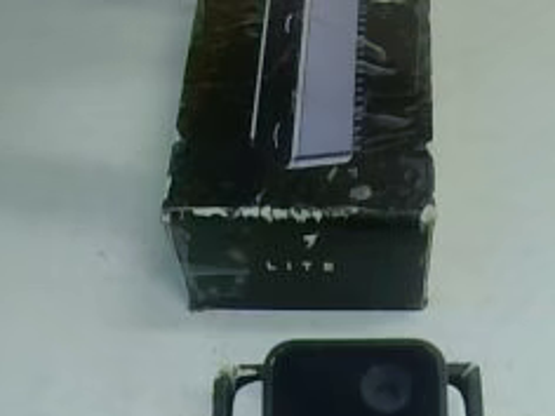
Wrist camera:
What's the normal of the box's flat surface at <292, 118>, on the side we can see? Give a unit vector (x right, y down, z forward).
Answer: x=-0.10, y=-0.77, z=-0.63
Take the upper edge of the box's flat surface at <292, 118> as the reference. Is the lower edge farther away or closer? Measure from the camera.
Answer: Closer.
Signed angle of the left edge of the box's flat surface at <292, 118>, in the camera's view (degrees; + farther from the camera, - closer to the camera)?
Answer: 8
